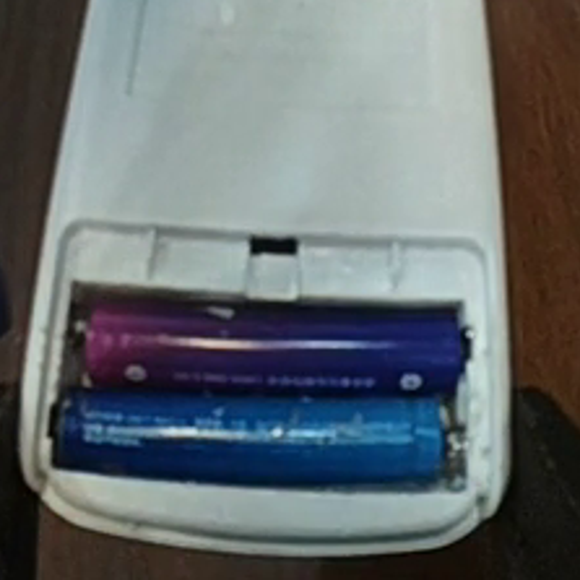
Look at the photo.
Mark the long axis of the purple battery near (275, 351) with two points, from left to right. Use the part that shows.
(84, 335) and (466, 357)
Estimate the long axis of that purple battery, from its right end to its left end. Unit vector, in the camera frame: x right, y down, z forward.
x=-1.00, y=-0.06, z=0.01
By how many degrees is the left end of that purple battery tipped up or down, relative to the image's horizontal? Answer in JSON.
{"direction": "up", "degrees": 3}
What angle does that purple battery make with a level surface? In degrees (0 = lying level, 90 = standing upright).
29°
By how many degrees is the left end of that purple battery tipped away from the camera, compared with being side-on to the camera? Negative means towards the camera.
1
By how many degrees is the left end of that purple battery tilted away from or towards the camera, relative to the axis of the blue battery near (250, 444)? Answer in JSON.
{"direction": "away", "degrees": 1}
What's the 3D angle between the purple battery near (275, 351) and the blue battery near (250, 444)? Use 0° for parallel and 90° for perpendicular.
2°
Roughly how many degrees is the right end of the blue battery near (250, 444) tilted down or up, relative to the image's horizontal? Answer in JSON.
{"direction": "down", "degrees": 2}
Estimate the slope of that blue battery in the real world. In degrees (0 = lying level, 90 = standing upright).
29°
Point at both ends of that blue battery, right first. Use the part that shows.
(445, 443) and (55, 429)
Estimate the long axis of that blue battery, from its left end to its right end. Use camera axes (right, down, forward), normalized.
x=1.00, y=0.03, z=0.01
